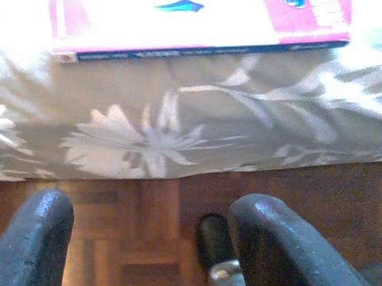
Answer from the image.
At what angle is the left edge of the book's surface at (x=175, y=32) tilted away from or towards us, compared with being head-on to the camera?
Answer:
Towards by 8°
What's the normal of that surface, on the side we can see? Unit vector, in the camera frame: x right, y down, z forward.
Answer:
[0.18, -0.02, -0.98]
